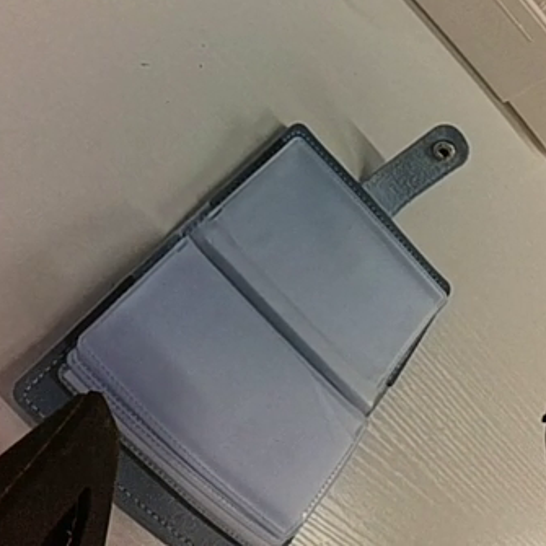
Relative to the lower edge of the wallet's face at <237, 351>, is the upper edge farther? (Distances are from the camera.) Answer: Yes
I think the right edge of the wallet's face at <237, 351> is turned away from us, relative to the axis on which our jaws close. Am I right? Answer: Yes
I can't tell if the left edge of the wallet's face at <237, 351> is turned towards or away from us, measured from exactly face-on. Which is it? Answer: Towards us
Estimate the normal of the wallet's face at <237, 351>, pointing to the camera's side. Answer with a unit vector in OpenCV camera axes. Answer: (0.48, -0.26, -0.84)
